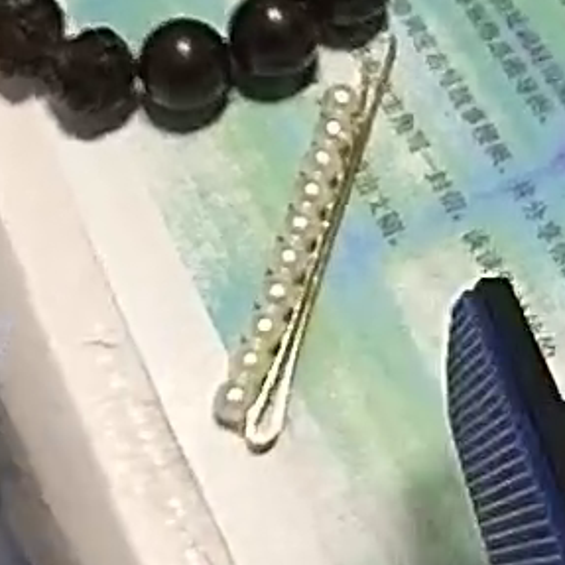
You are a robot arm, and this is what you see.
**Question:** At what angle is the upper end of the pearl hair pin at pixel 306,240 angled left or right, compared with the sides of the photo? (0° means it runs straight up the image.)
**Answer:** 18° right.

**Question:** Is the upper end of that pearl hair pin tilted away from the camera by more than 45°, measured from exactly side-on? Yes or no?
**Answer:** No.

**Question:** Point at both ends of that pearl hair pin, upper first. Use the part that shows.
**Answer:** 373,32 and 236,446

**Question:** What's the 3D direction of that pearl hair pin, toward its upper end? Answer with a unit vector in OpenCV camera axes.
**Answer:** (0.29, -0.87, 0.39)

